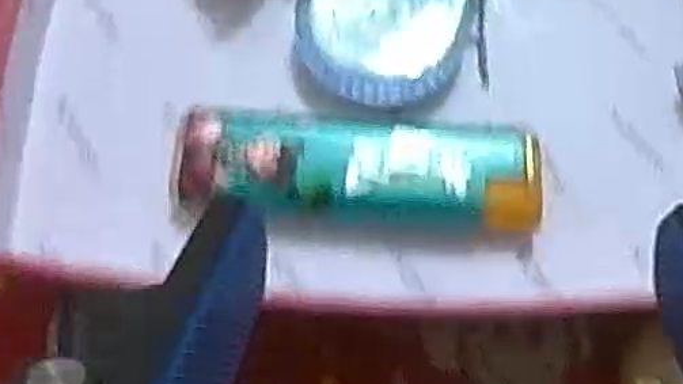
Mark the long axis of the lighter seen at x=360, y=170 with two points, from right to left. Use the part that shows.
x=543, y=185 and x=178, y=150
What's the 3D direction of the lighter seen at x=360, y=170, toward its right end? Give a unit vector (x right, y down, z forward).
x=1.00, y=0.09, z=-0.04
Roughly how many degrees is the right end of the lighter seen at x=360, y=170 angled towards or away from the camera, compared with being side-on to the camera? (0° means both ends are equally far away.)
1 degree towards
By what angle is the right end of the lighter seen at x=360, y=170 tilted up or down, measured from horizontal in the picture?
5 degrees down
